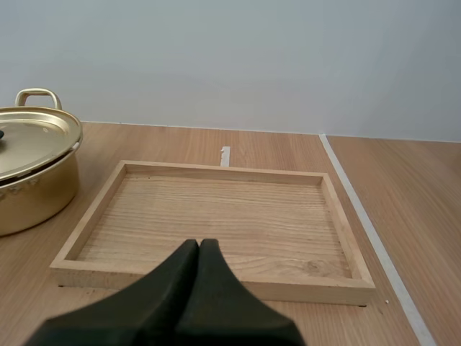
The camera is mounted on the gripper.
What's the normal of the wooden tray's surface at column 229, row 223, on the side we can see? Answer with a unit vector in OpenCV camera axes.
[0.05, -0.81, -0.58]
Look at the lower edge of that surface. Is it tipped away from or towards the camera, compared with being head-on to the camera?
towards the camera
